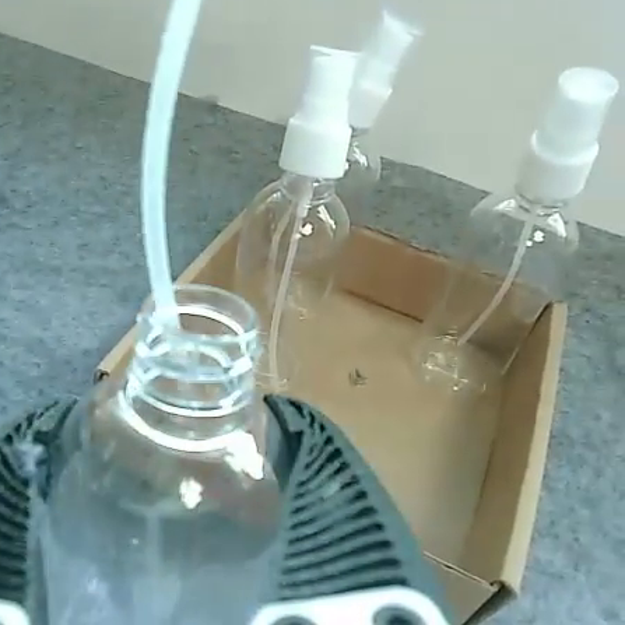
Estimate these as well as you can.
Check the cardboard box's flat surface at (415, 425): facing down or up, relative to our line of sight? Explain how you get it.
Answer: Normal (right, down, forward): [0.22, -0.71, -0.67]
Result: Up.
